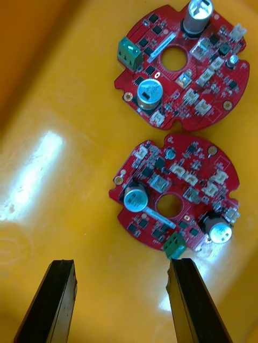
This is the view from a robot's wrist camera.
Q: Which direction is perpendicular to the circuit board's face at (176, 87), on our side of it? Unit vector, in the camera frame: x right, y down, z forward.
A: x=-0.02, y=0.01, z=-1.00
